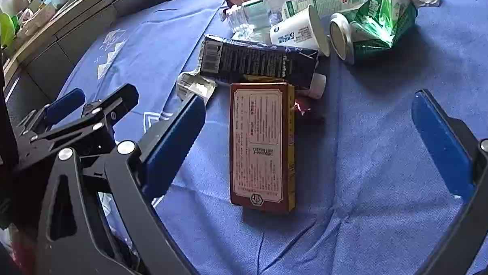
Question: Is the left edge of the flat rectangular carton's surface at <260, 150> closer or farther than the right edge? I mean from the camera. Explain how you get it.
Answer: Normal (right, down, forward): (-0.51, 0.06, -0.86)
Result: farther

